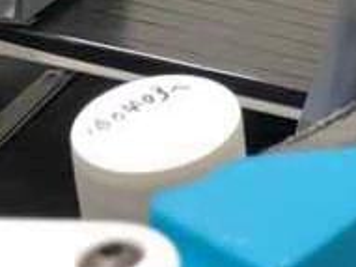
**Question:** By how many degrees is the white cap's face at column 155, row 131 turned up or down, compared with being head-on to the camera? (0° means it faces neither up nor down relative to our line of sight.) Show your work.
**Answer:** Normal (right, down, forward): (-0.06, -0.78, -0.62)
Result: 52 deg up

